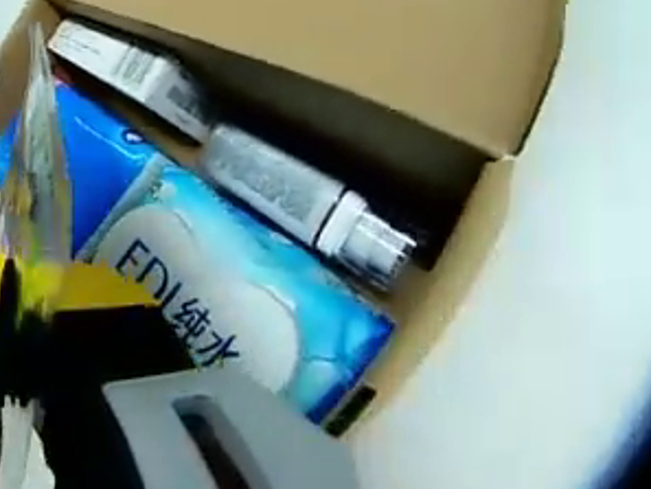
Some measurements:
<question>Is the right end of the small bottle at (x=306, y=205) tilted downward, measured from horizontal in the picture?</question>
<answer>yes</answer>
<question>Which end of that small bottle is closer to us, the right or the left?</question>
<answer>the right end</answer>
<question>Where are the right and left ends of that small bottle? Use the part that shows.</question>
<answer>(x=403, y=268) and (x=207, y=142)</answer>
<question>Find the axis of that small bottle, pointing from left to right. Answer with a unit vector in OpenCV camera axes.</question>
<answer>[0.79, 0.54, -0.29]</answer>
